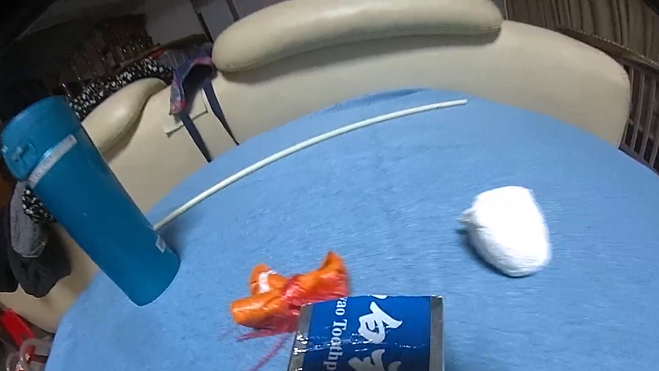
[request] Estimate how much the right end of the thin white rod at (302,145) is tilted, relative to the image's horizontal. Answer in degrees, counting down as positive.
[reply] -22
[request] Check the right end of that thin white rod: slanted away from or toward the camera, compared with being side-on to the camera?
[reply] Away.
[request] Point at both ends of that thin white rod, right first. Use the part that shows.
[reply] (467,101) and (154,229)
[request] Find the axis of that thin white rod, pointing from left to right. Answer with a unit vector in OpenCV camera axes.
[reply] (0.89, -0.40, 0.23)
